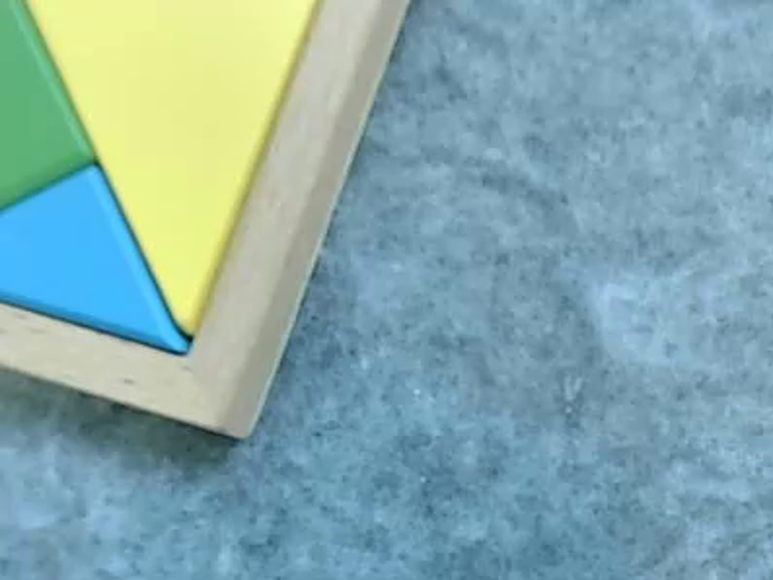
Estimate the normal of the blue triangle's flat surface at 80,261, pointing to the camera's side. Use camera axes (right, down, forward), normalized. [-0.28, -0.31, -0.91]
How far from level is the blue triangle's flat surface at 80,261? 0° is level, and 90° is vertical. 1 degree
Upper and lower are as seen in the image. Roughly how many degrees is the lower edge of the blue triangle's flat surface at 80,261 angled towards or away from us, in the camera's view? towards us by 21 degrees
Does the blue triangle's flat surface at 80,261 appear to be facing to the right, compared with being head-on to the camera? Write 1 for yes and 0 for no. 0
